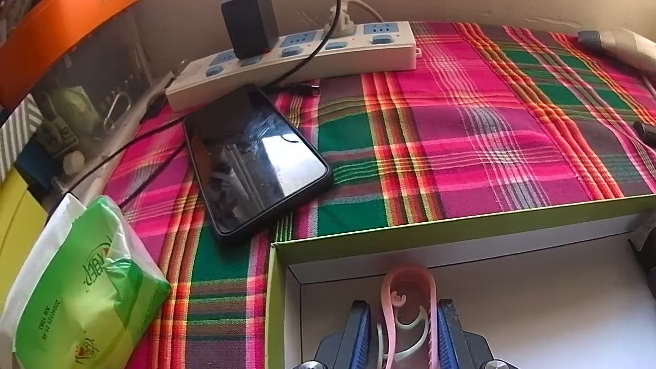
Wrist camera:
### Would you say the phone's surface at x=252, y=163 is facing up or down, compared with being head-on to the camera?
Up.

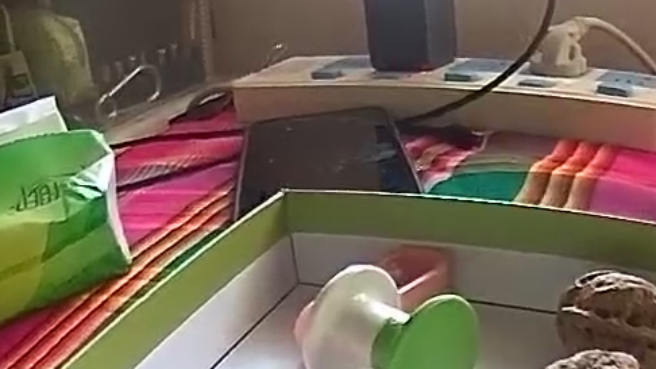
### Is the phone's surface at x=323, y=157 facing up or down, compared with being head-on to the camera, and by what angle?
72° up.

